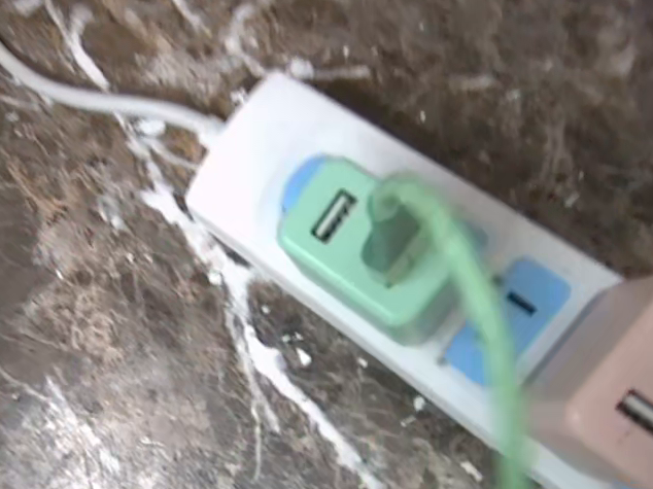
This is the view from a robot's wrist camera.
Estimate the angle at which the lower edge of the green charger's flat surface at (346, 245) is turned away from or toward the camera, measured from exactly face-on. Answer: 12 degrees toward the camera
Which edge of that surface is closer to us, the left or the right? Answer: The right edge
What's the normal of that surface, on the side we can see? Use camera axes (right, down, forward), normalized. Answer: [-0.19, -0.21, -0.96]
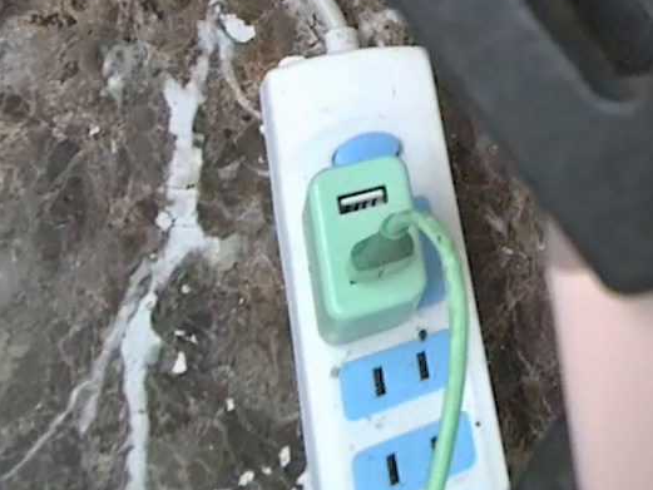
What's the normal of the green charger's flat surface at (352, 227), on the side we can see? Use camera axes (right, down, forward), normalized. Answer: [0.09, -0.21, -0.97]
